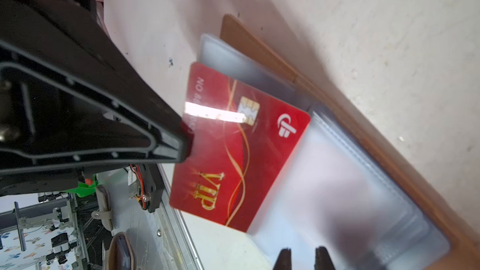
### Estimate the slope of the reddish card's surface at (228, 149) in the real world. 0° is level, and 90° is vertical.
42°.

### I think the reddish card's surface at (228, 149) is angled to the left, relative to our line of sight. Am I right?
Yes.

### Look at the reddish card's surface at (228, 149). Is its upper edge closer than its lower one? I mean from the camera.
Yes.

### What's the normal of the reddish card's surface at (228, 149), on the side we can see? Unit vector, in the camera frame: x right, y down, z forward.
(-0.27, 0.46, -0.85)

